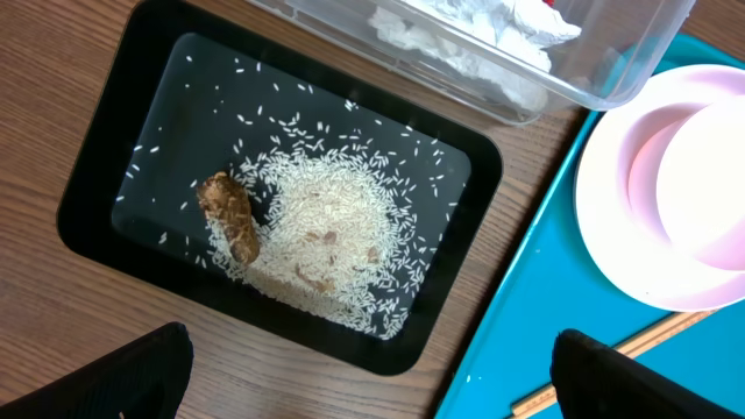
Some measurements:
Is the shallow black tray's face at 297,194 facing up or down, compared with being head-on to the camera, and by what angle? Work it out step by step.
Normal (right, down, forward): x=0.03, y=0.09, z=-1.00
Result: down by 3 deg
